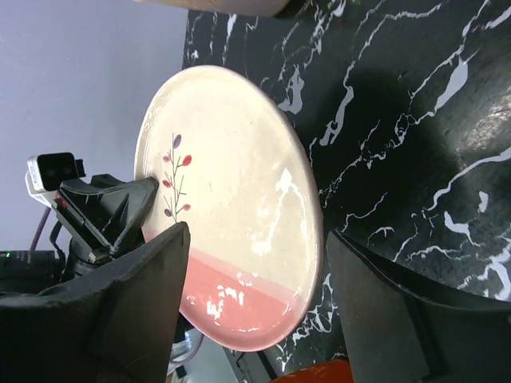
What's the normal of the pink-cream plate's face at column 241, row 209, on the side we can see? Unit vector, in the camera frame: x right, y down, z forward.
[-0.71, 0.16, -0.69]
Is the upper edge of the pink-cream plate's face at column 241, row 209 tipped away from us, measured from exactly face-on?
no
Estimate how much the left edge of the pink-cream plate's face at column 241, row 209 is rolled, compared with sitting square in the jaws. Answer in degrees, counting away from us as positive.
44
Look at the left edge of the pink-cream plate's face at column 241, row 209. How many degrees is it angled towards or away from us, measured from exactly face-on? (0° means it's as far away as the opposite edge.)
49° away
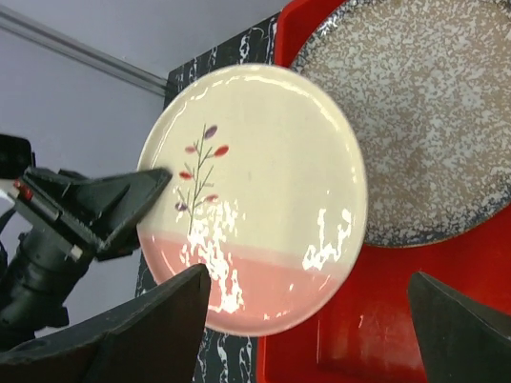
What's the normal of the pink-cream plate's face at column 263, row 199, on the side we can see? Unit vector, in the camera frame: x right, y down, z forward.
[-0.51, -0.07, -0.86]
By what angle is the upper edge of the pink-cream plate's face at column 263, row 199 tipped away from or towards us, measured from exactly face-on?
3° away
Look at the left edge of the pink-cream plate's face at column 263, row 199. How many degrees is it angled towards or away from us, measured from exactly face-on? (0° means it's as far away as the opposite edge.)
29° away
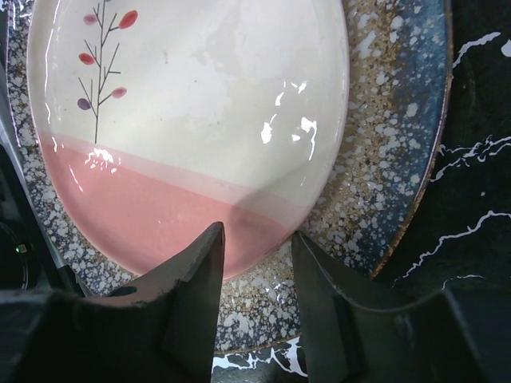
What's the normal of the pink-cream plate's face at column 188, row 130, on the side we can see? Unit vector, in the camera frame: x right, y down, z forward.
[-0.43, 0.16, -0.89]
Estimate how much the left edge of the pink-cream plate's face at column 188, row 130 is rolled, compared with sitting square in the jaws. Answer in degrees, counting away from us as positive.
25
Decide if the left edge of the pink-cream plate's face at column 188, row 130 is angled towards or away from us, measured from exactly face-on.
away
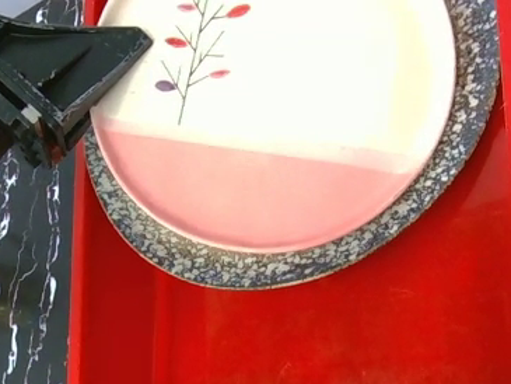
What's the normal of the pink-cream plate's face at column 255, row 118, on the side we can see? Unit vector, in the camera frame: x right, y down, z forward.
[0.02, -0.33, -0.95]
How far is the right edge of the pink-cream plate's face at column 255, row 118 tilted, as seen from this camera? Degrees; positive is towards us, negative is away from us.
-1
